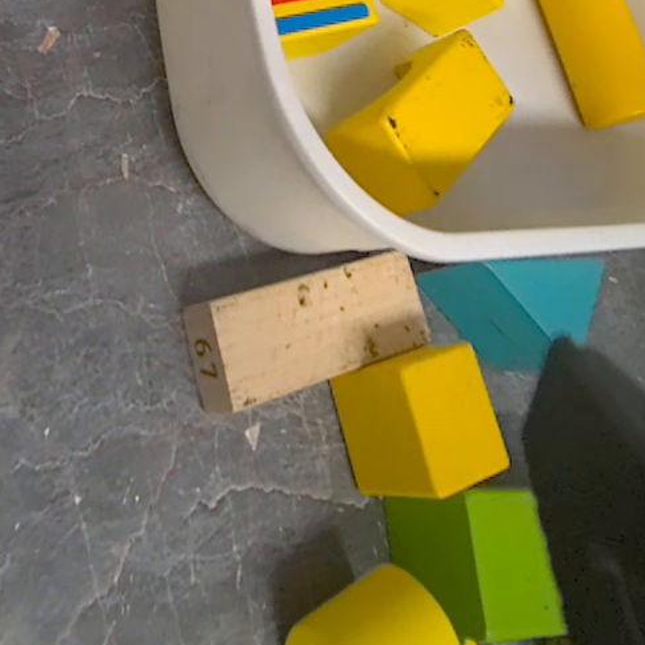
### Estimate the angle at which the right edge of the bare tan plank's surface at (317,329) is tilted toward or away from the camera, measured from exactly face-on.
away by 41 degrees

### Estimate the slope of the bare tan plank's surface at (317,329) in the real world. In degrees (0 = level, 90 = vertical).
1 degree

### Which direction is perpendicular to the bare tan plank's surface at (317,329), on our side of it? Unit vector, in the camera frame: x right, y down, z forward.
(0.66, -0.13, -0.74)

